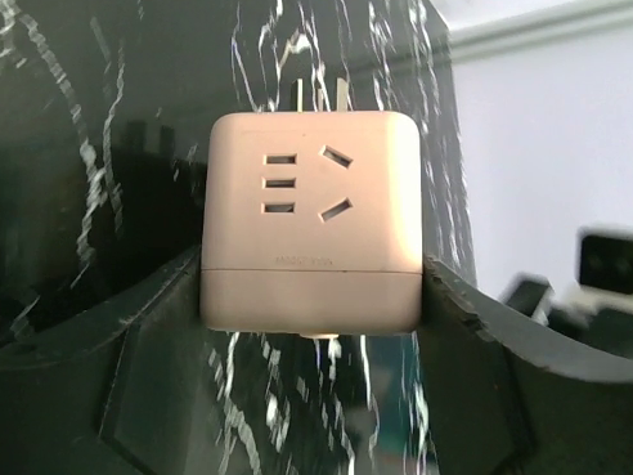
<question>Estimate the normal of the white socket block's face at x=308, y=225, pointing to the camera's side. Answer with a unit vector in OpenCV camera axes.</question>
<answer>[-0.05, -0.18, -0.98]</answer>
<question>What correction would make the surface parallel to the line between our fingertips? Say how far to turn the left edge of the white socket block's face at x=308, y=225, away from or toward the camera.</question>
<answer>turn it toward the camera by 3°</answer>
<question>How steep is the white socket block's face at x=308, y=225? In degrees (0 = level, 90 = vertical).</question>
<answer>65°</answer>
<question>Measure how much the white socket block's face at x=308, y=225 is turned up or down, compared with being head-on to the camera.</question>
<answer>up by 12°</answer>
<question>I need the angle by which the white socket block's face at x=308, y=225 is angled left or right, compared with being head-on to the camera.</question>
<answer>left by 4°</answer>
